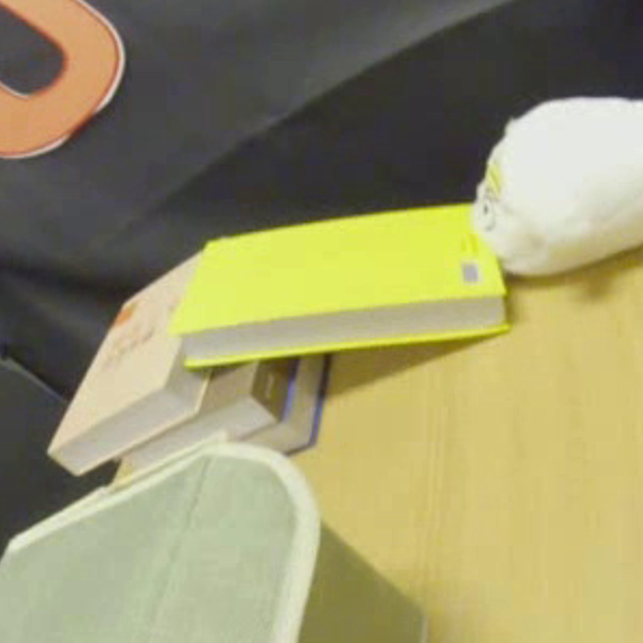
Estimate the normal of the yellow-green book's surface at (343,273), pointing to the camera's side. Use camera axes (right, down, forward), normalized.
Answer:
x=-0.22, y=-0.81, z=-0.55
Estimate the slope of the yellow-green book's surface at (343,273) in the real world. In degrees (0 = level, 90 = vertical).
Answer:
25 deg
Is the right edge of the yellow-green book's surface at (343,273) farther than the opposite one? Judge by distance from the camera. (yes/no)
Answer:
No
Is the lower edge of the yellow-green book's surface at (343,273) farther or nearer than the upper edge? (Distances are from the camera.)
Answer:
Nearer
